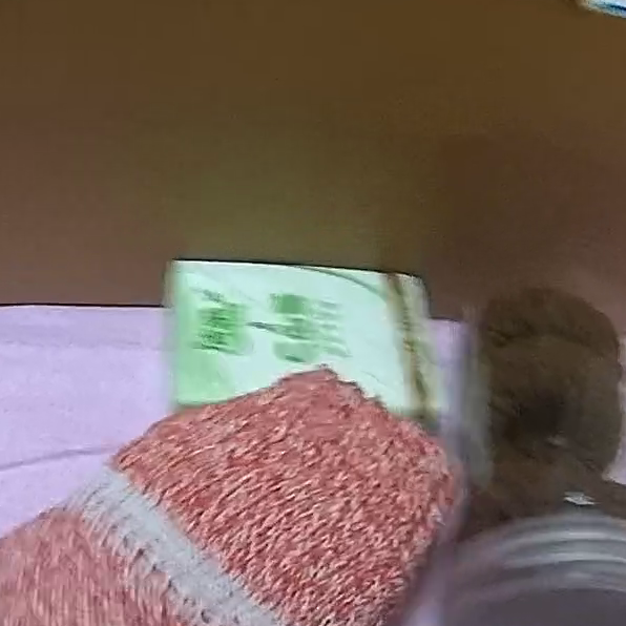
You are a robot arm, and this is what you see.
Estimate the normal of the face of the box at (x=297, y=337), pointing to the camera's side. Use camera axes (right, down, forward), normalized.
x=0.13, y=-0.68, z=-0.73

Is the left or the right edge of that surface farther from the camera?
the right edge

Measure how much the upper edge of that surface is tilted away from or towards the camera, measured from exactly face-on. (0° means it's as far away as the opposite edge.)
away from the camera by 41 degrees

